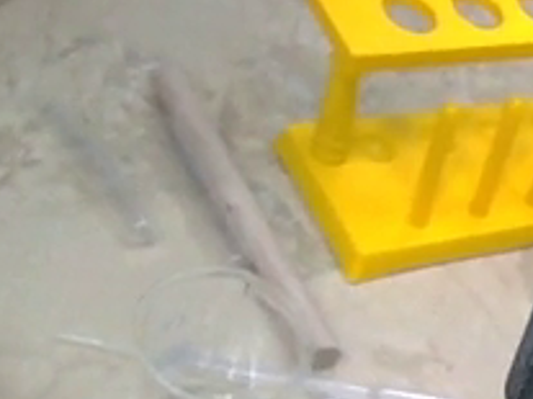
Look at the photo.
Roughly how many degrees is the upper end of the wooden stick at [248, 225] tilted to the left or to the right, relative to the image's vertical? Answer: left by 31°
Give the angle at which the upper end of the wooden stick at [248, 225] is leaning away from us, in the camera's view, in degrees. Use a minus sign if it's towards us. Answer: 33
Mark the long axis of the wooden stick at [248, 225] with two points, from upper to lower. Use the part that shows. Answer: [152, 66] and [334, 365]
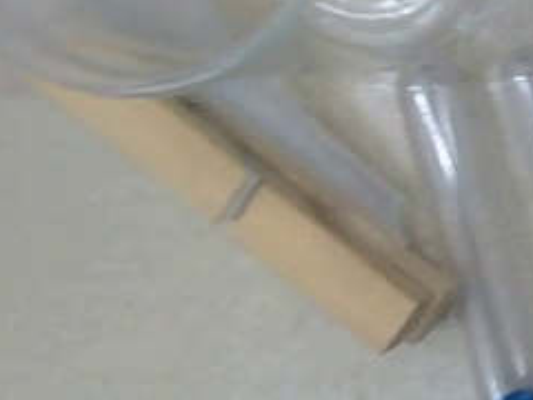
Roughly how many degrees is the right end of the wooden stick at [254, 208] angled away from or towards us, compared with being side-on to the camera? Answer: towards by 20°
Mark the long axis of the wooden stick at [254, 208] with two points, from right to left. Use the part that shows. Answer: [427, 333] and [59, 68]
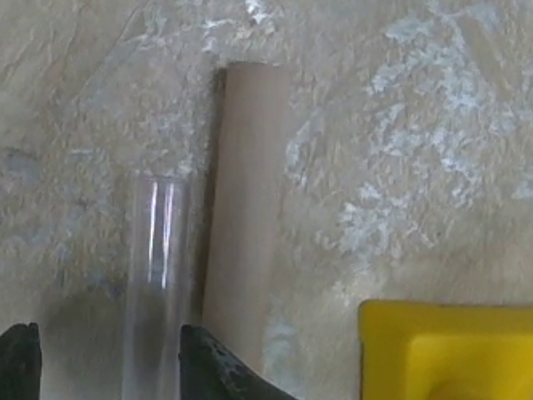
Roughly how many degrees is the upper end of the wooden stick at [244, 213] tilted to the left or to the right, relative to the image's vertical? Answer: right by 6°
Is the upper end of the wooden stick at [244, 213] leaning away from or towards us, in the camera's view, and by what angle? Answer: towards by 7°
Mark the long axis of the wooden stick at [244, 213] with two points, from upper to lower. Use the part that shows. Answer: [260, 64] and [227, 365]
